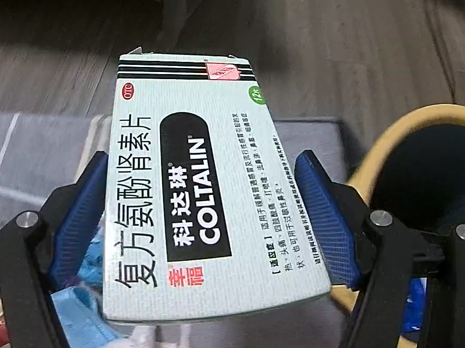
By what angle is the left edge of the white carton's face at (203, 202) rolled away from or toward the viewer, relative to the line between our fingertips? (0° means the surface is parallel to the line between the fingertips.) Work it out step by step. Normal (right, down, forward): x=0.17, y=-0.53, z=-0.83
Line between the fingertips: x=1.00, y=-0.01, z=0.09
Result: 6 degrees toward
